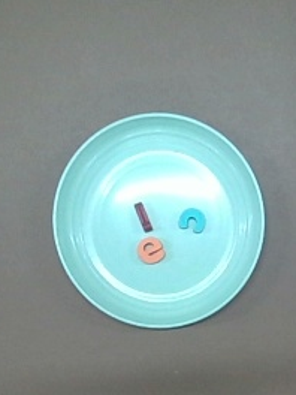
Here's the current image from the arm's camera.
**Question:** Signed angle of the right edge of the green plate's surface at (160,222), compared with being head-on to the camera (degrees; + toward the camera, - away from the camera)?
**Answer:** 3

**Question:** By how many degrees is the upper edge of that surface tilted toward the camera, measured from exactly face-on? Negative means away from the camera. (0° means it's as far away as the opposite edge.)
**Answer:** -3

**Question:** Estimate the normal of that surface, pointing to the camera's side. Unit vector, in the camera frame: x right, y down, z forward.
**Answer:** x=-0.07, y=-0.08, z=-0.99

